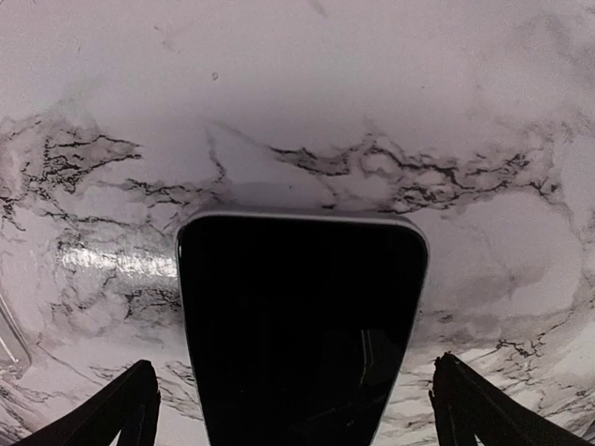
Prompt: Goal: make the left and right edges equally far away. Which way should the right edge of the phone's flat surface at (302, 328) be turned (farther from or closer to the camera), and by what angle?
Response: turn it closer to the camera by 2°

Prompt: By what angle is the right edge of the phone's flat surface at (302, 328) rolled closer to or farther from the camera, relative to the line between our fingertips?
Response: 0°

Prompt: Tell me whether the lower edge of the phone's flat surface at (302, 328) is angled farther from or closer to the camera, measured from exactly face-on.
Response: farther from the camera

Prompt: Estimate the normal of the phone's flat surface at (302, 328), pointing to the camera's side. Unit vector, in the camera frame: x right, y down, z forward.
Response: (0.02, 0.33, -0.94)

